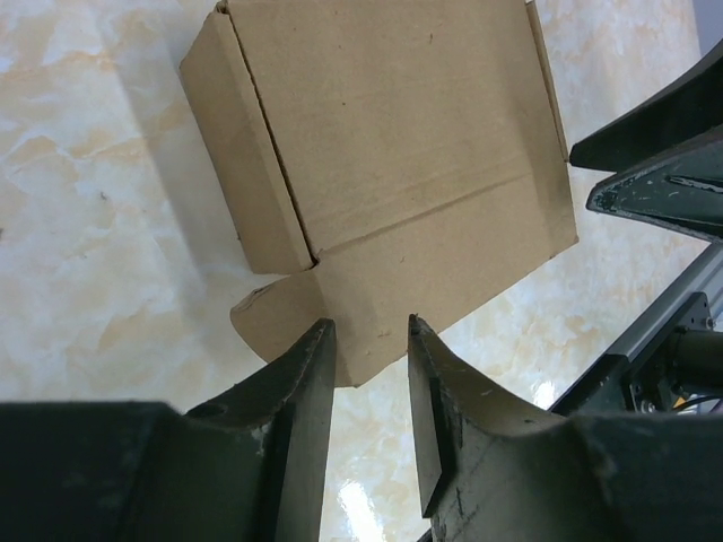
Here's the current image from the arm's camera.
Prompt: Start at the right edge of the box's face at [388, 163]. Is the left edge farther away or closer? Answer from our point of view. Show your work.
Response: Normal (right, down, forward): x=0.57, y=-0.04, z=-0.82
Result: closer

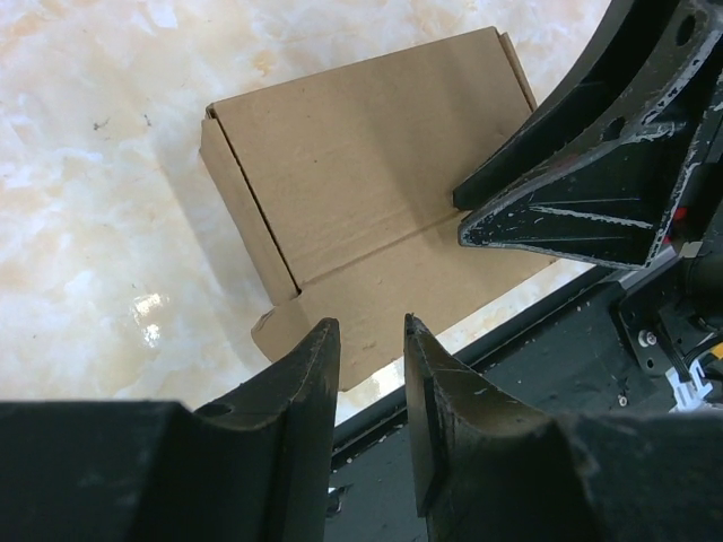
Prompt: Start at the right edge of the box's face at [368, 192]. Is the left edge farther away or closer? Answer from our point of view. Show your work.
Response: Normal (right, down, forward): x=0.36, y=-0.10, z=-0.93
Result: closer

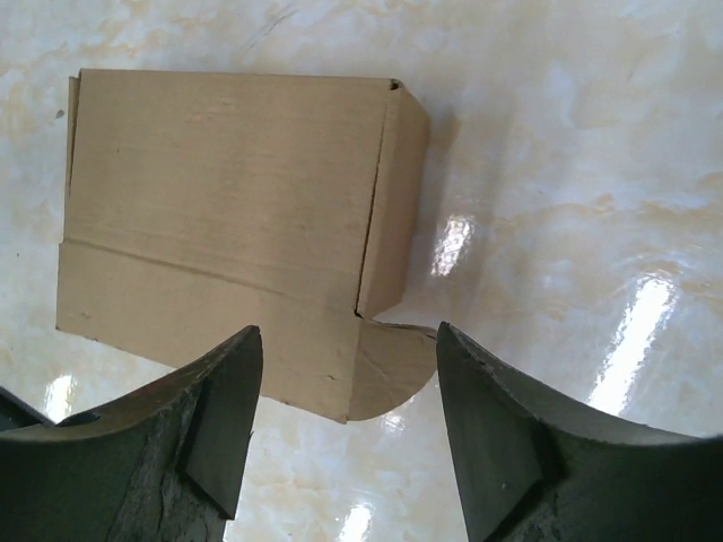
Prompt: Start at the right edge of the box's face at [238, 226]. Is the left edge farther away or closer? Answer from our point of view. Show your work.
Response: Normal (right, down, forward): x=-0.36, y=0.06, z=-0.93
Result: farther away

